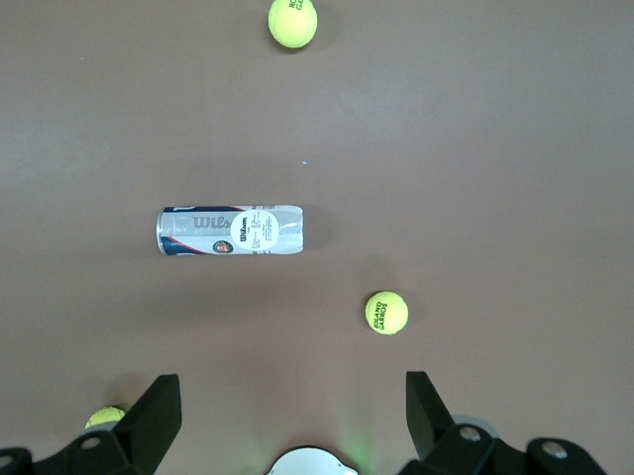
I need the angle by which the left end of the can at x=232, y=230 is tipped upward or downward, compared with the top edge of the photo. 1° downward.
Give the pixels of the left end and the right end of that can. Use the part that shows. x=157, y=231 and x=303, y=229
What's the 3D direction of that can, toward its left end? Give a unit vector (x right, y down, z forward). x=-1.00, y=0.02, z=-0.03
